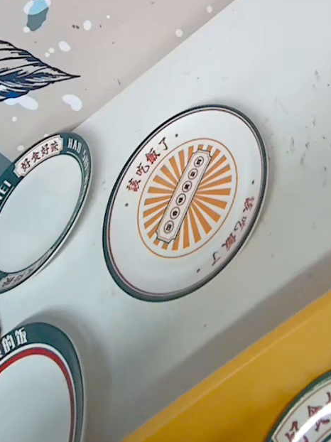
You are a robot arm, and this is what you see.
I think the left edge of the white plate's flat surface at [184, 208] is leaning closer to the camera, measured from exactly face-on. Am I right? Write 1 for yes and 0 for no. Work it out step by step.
Normal (right, down, forward): x=-0.57, y=-0.41, z=-0.71
Result: 0
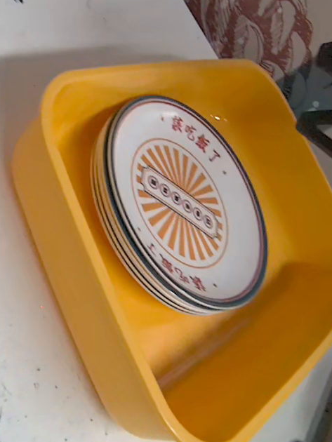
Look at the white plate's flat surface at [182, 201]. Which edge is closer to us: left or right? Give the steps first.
Normal (right, down, forward): x=0.70, y=-0.35, z=-0.62
Result: the left edge
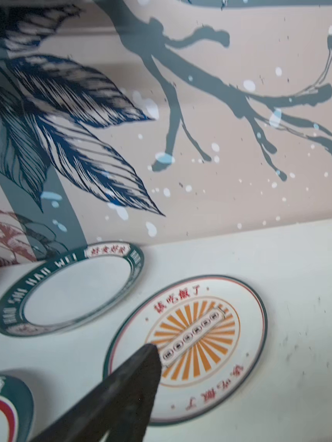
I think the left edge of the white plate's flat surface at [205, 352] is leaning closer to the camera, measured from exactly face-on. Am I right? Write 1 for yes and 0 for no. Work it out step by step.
Normal (right, down, forward): x=-0.24, y=-0.85, z=-0.48
Result: 0
